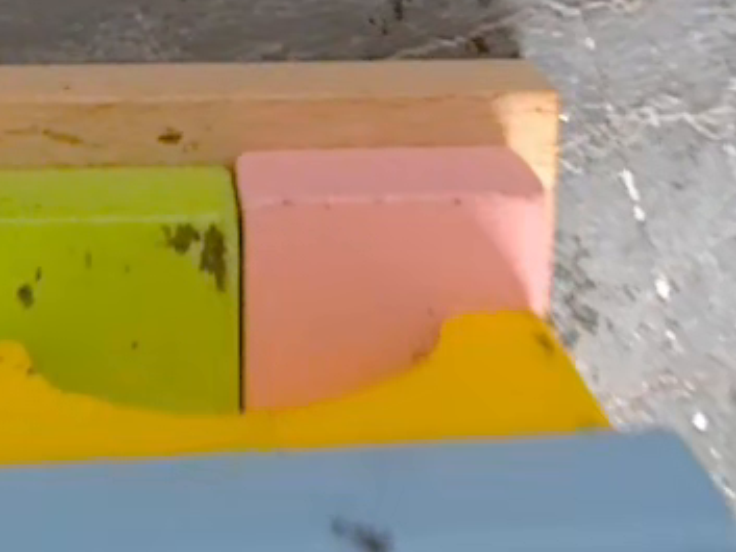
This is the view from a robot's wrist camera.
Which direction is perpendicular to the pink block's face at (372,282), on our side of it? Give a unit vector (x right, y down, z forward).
[0.12, 0.33, -0.94]
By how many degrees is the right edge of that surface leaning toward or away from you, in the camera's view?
7 degrees away from me
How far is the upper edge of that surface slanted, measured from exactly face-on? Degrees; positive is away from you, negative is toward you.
-19
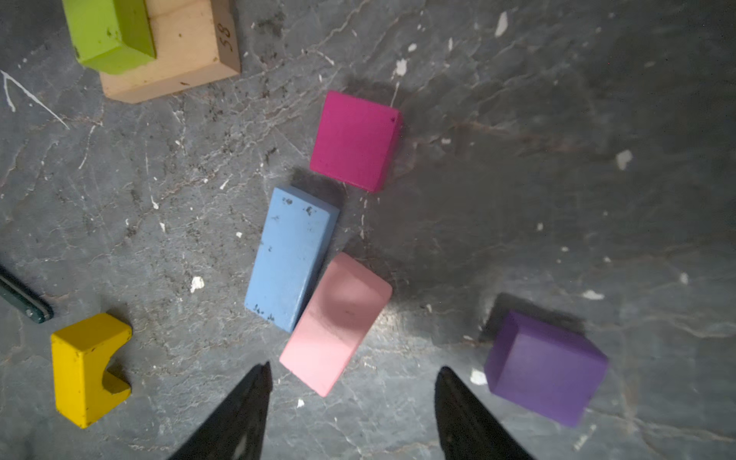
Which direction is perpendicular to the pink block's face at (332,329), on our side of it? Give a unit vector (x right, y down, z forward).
[-0.22, 0.18, -0.96]
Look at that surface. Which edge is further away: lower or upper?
the lower edge
